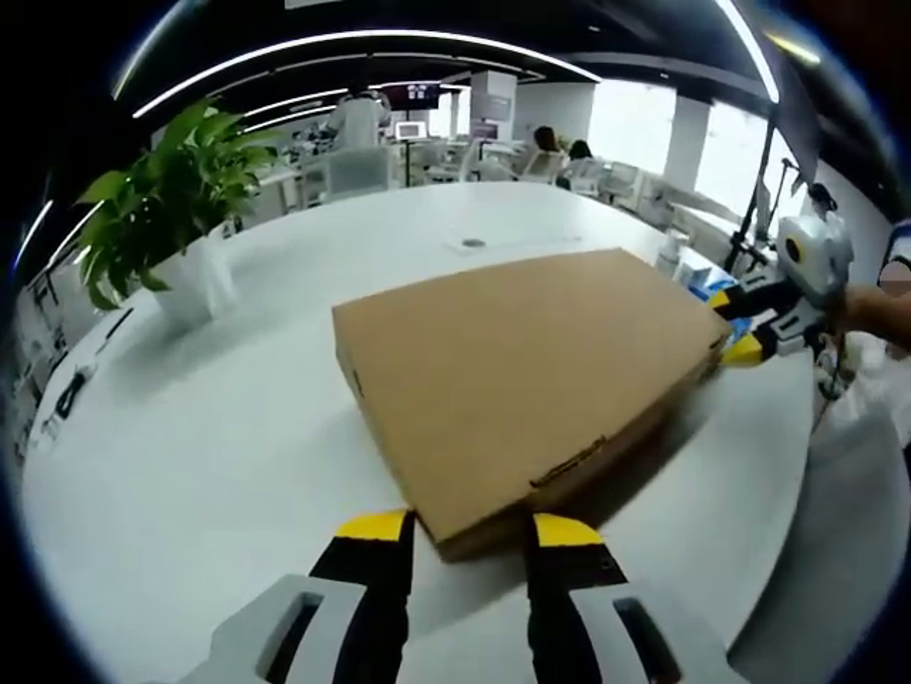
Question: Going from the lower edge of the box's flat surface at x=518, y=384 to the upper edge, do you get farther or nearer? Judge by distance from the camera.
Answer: Farther.

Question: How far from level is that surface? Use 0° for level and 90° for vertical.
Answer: 1 deg.

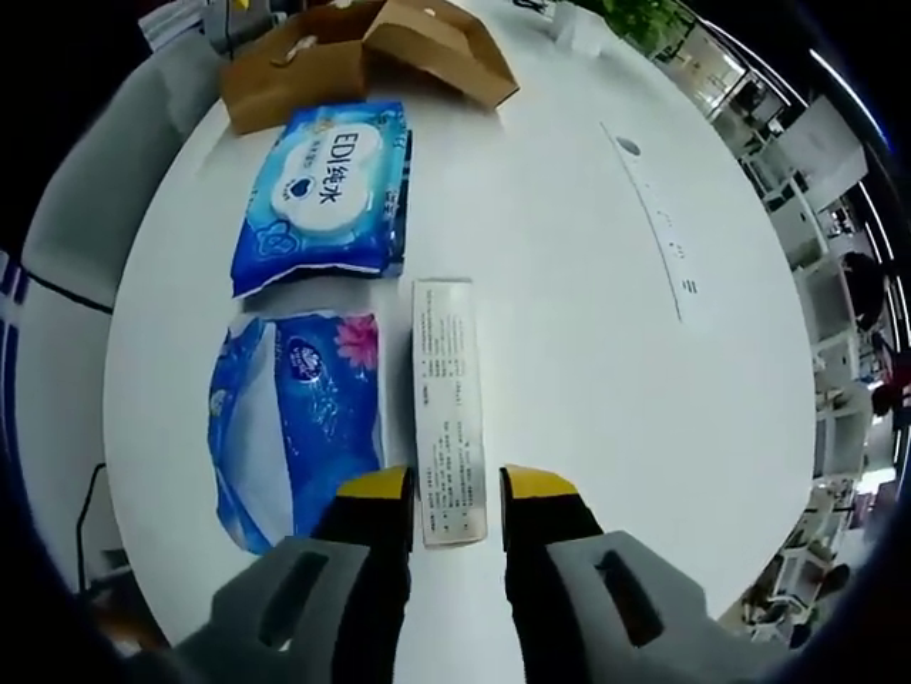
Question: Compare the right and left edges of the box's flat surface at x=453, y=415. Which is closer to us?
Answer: The left edge.

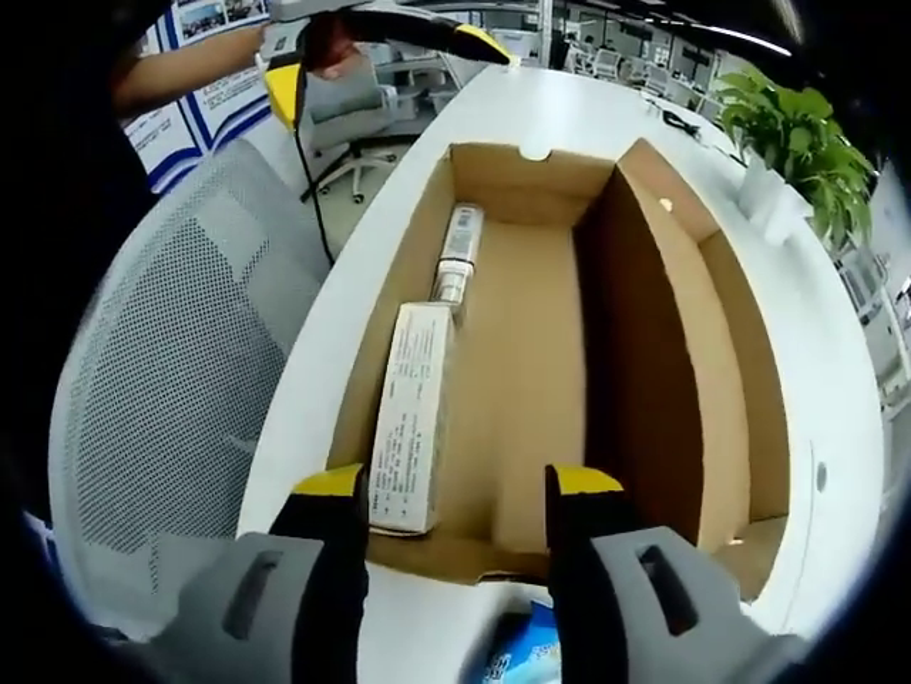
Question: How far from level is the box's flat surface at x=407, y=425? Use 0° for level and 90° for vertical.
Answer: 3 deg.

